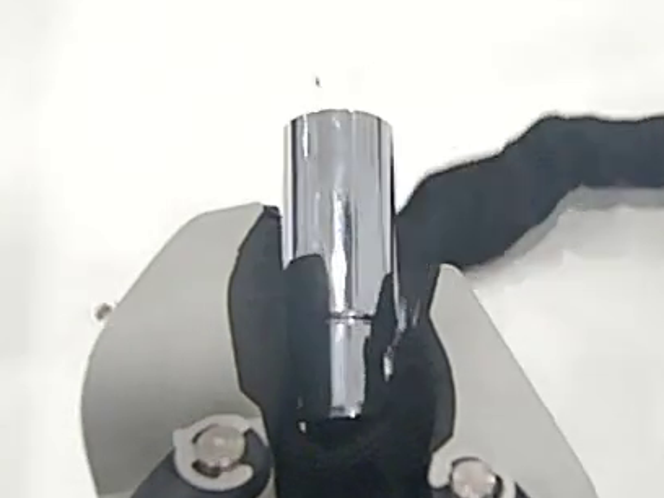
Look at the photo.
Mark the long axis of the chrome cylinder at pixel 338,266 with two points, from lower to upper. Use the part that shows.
341,420 and 335,111
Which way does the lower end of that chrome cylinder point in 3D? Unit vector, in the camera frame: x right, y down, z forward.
x=0.01, y=0.88, z=-0.48
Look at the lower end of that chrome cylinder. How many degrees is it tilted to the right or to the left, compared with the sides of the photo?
1 degree right
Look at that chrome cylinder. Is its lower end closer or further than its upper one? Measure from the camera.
closer
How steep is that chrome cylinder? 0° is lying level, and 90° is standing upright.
5 degrees
